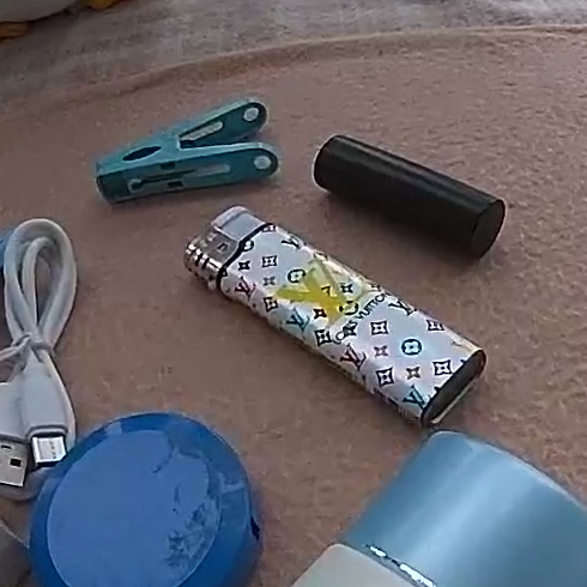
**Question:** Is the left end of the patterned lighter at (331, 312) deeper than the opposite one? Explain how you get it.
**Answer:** Ends: left (198, 229); right (462, 399)
Axis, right to left (right, down, forward): (-0.71, -0.46, 0.54)
Result: Yes.

